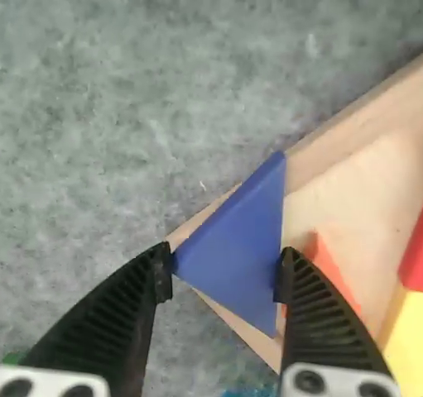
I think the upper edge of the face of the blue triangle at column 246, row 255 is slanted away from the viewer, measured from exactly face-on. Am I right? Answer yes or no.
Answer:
No.
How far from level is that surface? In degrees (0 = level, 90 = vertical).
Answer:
20°.
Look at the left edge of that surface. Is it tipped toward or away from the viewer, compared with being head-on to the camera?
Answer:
Toward.
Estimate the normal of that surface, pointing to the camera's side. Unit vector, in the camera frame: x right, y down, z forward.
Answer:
x=0.22, y=0.38, z=-0.90
